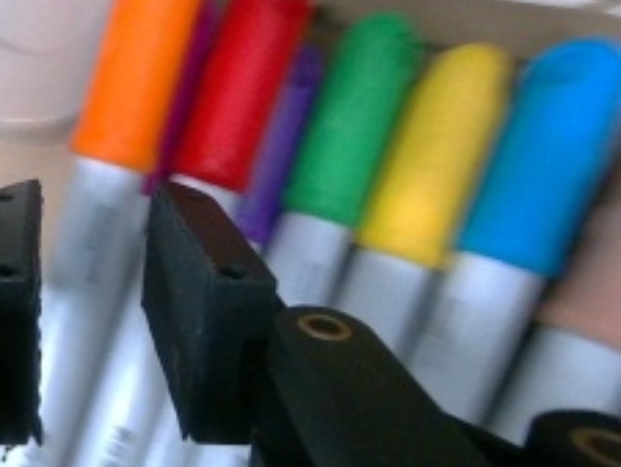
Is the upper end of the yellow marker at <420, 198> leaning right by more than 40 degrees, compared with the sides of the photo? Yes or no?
No
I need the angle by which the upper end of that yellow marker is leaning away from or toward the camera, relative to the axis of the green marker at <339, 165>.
1 degree toward
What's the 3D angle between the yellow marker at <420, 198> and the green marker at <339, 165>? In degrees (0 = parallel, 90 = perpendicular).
1 degree
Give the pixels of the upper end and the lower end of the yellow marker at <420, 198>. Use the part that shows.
<480, 44> and <365, 340>
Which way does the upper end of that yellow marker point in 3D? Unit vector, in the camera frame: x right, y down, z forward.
(0.34, -0.94, 0.05)
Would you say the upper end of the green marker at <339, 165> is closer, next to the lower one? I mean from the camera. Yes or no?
No
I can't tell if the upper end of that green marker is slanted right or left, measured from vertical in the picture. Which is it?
Right
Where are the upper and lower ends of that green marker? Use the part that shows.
<395, 14> and <287, 302>
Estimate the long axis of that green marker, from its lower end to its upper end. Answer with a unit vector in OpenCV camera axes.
(0.33, -0.94, 0.07)
